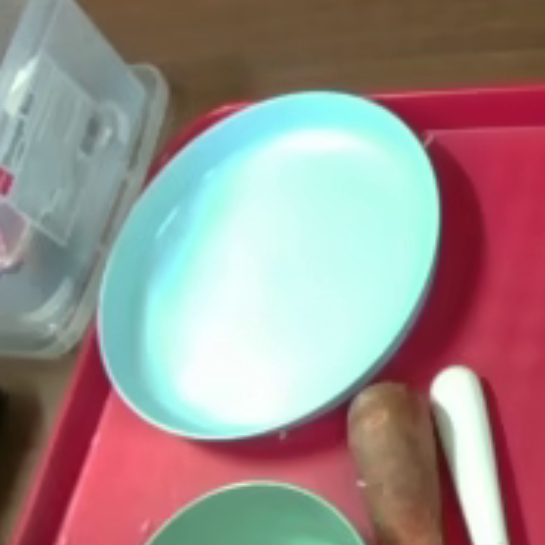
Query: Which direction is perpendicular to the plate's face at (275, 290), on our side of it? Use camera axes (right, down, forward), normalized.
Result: x=-0.50, y=-0.46, z=-0.74
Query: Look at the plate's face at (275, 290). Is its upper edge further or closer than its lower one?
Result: further
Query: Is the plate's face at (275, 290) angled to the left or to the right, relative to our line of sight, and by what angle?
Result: to the left by 34 degrees
